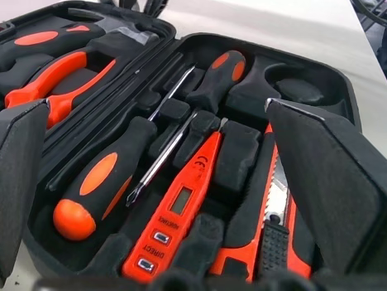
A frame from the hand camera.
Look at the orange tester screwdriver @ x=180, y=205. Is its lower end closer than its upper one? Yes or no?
yes
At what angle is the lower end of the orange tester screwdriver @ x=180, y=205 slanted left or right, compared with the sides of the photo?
left by 29°
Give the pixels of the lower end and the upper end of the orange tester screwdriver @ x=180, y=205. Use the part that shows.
x=136, y=284 and x=220, y=132
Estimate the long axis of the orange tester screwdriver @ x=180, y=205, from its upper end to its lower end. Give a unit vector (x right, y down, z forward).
x=-0.36, y=0.58, z=-0.73
